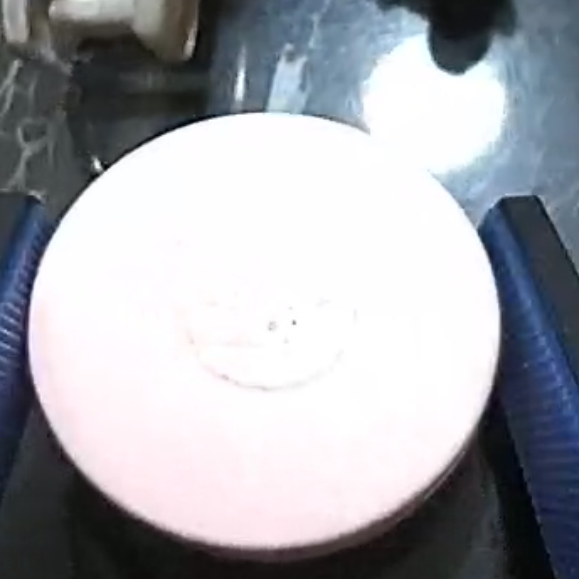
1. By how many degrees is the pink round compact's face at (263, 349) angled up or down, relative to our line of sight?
Up by 15 degrees.
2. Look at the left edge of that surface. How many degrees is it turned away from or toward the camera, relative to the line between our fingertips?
Away by 1 degree.
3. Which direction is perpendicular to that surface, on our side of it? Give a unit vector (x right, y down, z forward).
x=0.01, y=-0.31, z=-0.95
